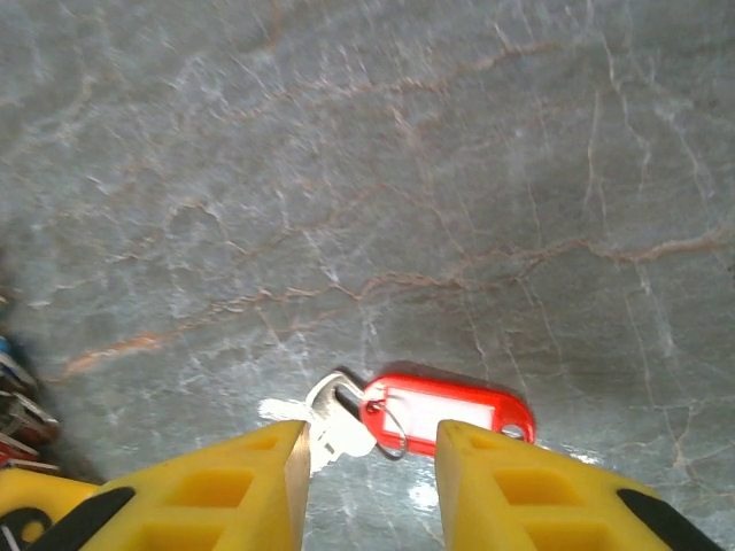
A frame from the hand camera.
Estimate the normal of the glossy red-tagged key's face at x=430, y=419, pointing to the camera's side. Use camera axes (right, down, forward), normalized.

x=-0.34, y=0.03, z=-0.94

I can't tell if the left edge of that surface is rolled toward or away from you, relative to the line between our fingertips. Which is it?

Away.

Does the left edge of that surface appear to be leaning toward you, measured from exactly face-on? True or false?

False.

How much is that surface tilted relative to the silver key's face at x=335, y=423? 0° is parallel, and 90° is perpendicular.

4°.

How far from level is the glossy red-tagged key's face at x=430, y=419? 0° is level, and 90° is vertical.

4°.

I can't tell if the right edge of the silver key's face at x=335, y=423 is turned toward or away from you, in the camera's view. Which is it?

Toward.

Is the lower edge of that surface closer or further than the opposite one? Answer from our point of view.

Further.

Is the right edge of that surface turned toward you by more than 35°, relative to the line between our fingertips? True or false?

False.

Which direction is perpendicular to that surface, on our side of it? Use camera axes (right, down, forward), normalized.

x=-0.35, y=0.10, z=-0.93

